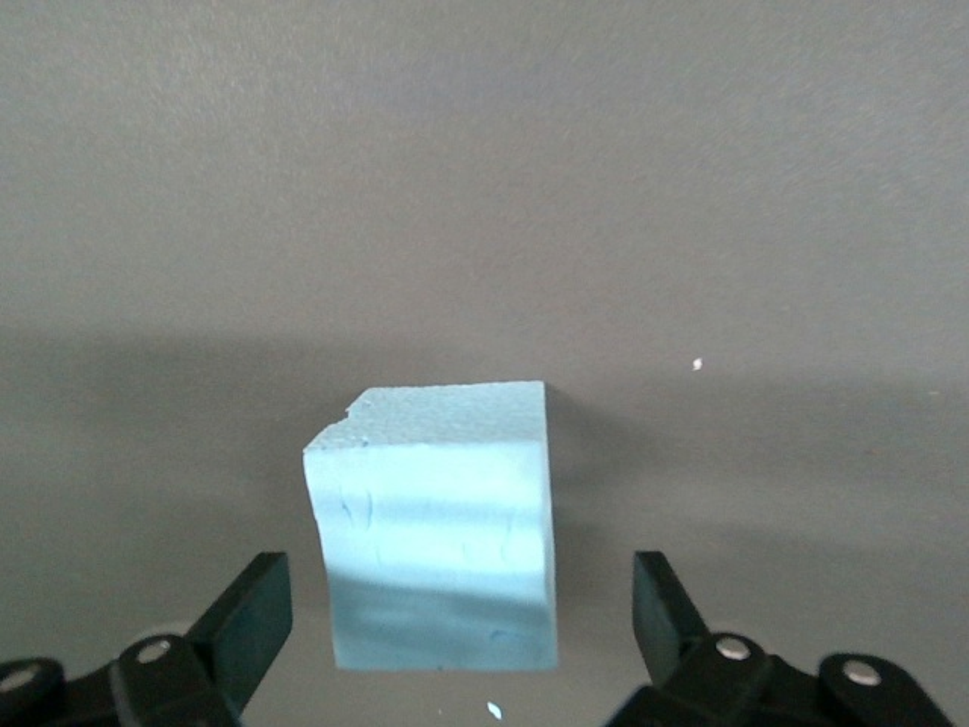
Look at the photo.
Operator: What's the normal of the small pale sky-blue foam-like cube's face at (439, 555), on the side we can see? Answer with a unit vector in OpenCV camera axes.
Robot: x=-0.09, y=0.18, z=-0.98
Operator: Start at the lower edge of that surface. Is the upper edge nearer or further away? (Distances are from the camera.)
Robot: nearer
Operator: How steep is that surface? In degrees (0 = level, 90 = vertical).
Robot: 3 degrees
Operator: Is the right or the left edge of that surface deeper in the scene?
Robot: the left edge
